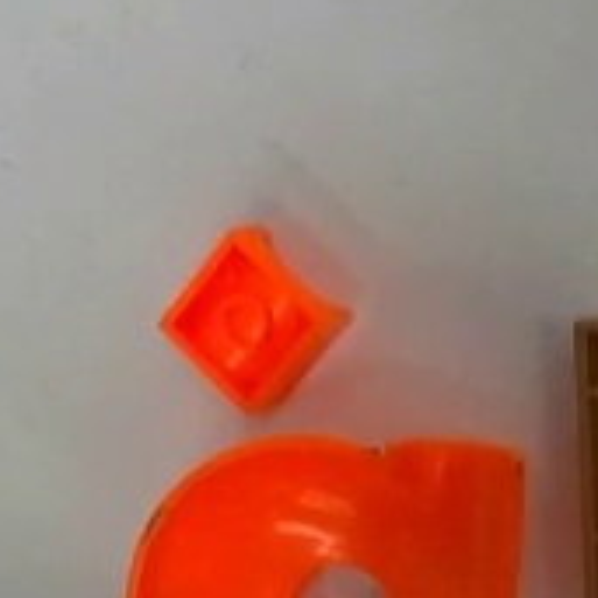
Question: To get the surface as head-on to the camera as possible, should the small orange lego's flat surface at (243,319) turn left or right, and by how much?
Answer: Turn it 20 degrees right.

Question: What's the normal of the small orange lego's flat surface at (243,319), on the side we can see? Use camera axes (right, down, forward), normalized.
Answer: [-0.31, 0.01, -0.95]

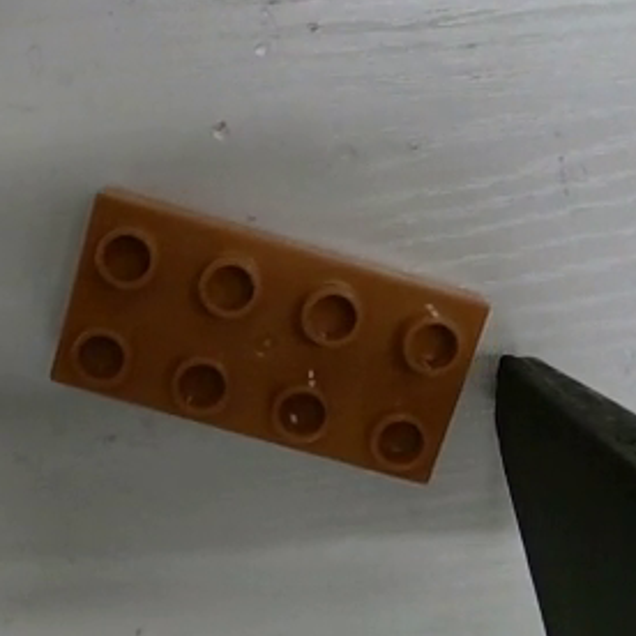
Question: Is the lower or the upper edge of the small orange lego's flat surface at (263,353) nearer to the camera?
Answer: The upper edge.

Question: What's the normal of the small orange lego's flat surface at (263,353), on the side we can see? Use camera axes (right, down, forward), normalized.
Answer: [0.02, 0.24, -0.97]

